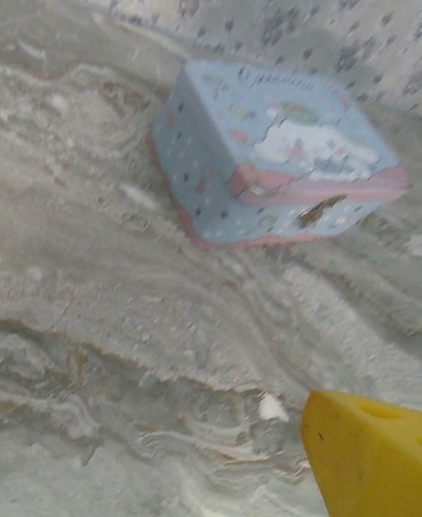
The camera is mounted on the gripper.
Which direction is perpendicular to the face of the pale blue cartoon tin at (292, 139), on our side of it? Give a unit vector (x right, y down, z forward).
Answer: [0.52, -0.48, -0.71]
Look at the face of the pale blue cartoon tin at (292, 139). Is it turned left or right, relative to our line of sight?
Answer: Right.
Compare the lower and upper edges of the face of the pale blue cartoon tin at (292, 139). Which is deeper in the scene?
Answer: Upper.
